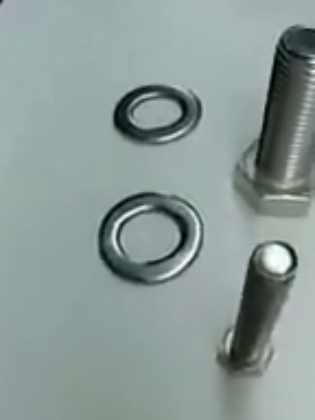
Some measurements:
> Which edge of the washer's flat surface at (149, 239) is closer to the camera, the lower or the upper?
The lower edge
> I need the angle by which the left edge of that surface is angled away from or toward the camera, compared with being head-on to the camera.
6° away from the camera
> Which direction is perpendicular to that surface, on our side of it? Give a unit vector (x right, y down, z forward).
x=-0.08, y=-0.57, z=-0.81
